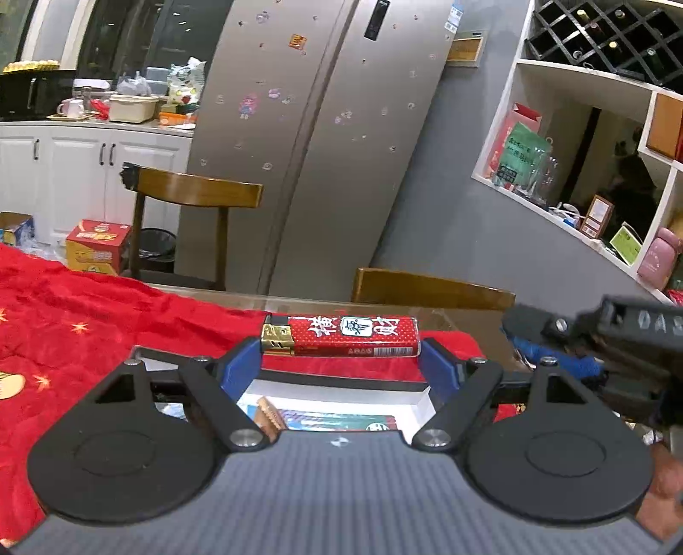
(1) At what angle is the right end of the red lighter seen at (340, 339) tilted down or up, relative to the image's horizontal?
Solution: 0 deg
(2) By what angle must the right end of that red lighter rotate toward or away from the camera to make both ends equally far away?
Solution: turn it 3 deg toward the camera
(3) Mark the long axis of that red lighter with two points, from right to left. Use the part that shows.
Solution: (419, 337) and (261, 338)
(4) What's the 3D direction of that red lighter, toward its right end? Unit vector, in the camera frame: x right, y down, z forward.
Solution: (1.00, 0.00, 0.05)
